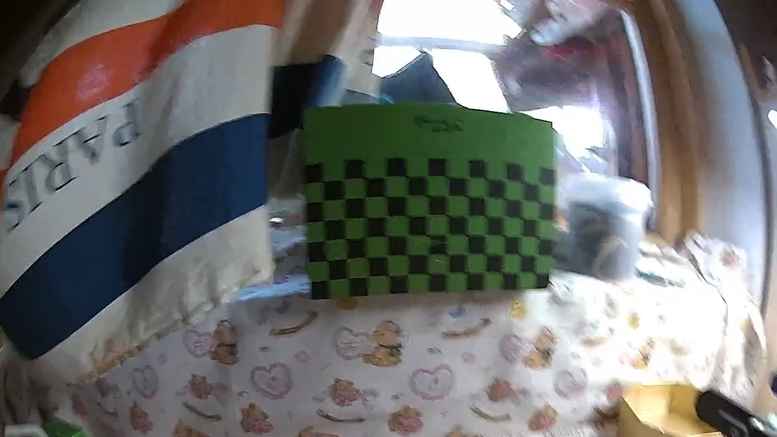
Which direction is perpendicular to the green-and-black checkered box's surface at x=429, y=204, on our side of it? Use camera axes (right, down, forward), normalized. (0.04, 0.02, -1.00)
